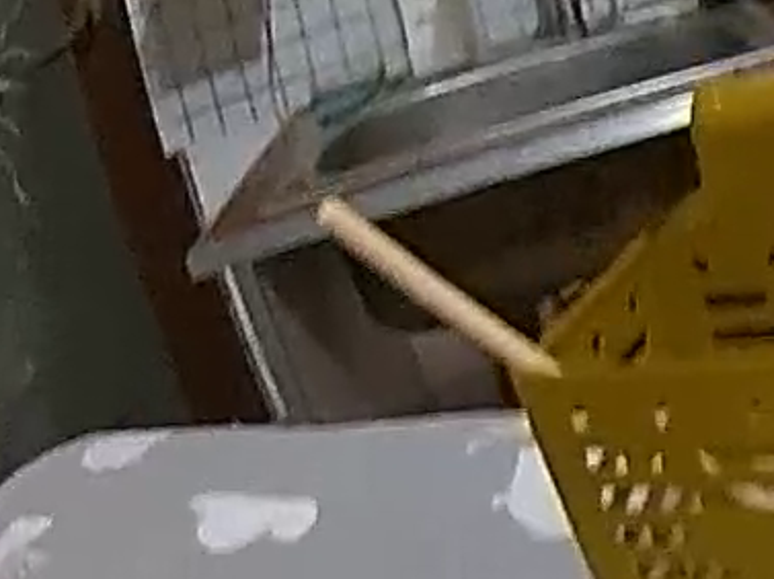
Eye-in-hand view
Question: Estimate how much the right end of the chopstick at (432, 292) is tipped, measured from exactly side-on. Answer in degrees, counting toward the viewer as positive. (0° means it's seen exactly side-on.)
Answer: -15

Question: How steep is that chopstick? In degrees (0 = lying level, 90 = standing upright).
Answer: 55°.

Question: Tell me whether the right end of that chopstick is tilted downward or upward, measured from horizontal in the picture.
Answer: Down.

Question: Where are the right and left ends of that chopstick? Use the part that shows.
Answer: (555, 379) and (313, 202)

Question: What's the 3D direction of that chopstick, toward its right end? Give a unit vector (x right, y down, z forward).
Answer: [0.81, 0.54, 0.22]

